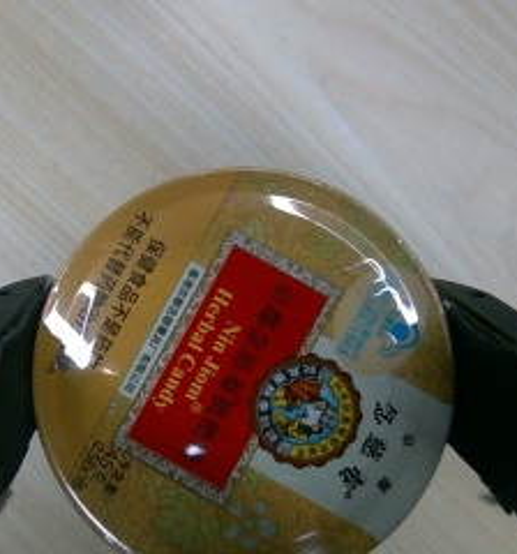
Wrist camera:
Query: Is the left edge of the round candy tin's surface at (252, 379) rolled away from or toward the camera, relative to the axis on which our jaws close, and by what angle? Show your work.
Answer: Normal (right, down, forward): [0.15, -0.04, -0.99]
Line between the fingertips: [0.99, 0.01, 0.14]
Result: 0 degrees
